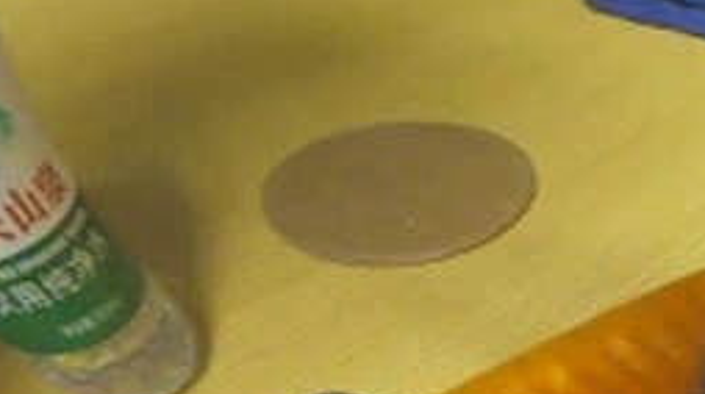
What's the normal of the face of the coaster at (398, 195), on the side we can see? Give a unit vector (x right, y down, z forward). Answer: (-0.27, -0.78, -0.56)
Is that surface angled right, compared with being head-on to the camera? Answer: nope
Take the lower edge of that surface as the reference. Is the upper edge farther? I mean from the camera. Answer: yep
